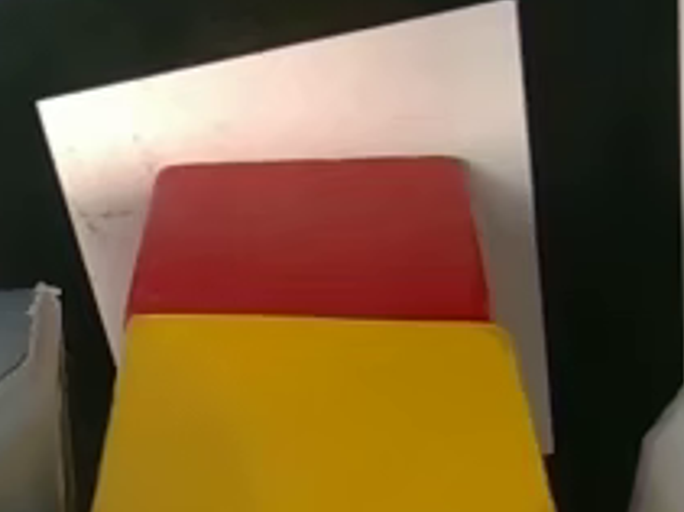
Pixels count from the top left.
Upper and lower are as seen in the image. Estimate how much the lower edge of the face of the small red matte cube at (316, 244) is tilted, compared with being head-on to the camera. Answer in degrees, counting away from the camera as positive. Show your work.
Normal (right, down, forward): [0.00, -0.89, -0.45]
Result: -64

